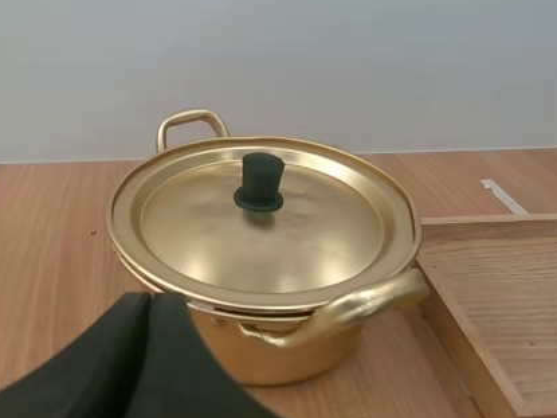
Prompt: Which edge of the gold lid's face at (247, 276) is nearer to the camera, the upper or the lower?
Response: lower

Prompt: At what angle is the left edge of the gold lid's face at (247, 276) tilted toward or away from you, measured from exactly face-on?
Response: toward by 2 degrees

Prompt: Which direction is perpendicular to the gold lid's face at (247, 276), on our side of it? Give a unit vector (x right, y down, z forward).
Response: [0.05, -0.83, -0.55]

